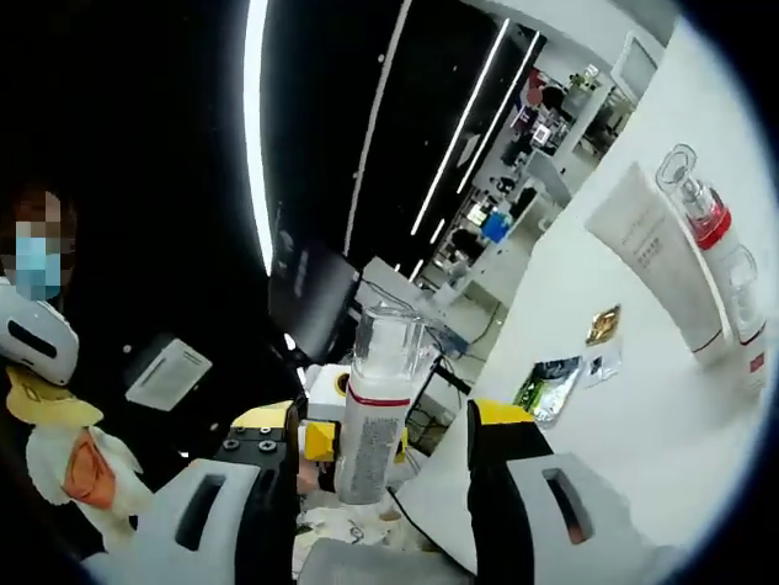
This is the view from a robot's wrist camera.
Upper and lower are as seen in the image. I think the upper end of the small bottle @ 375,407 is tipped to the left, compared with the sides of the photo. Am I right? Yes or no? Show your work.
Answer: Ends: upper 395,308; lower 354,505
Result: No.
